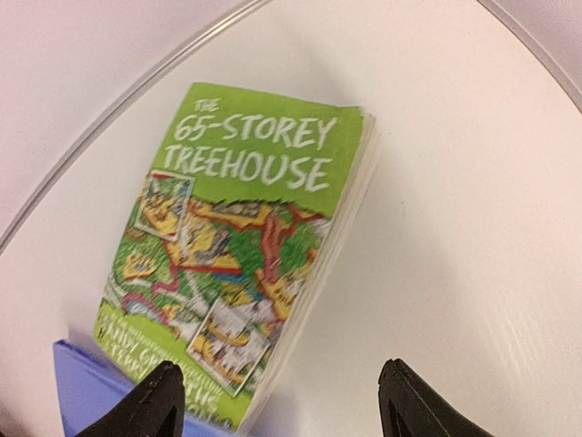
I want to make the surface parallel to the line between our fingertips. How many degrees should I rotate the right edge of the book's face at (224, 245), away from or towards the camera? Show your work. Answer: Normal (right, down, forward): x=-0.35, y=-0.17, z=-0.92
Line between the fingertips: x=1.00, y=-0.01, z=0.02
Result: Turn it away from the camera by 21 deg
